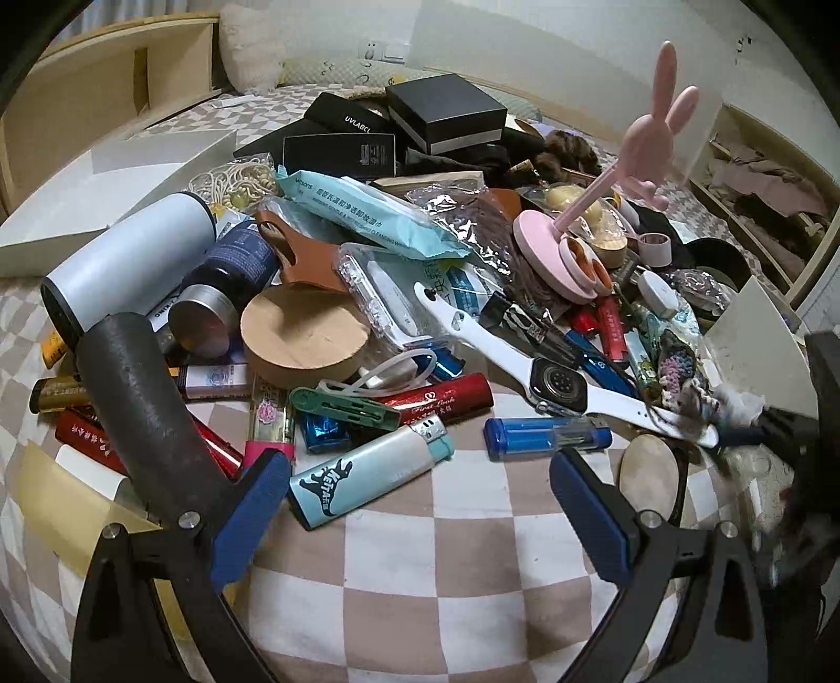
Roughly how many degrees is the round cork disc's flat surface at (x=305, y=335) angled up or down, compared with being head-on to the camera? up by 42°
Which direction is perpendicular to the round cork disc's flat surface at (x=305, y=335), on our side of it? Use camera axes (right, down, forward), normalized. [0.27, -0.65, -0.71]
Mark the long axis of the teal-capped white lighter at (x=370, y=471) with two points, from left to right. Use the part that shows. (x=292, y=509) and (x=447, y=430)
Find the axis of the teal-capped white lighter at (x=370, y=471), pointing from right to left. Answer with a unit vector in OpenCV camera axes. [-0.80, 0.29, -0.52]
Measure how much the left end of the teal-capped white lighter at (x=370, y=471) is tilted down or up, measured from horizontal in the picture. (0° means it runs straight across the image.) down by 27°
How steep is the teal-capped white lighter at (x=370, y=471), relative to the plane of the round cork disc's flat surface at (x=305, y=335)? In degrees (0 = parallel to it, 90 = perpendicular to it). 2°
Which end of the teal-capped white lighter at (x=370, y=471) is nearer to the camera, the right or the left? the left end
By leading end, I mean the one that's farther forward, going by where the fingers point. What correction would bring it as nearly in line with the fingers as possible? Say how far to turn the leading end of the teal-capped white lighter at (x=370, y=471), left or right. turn it left by 56°
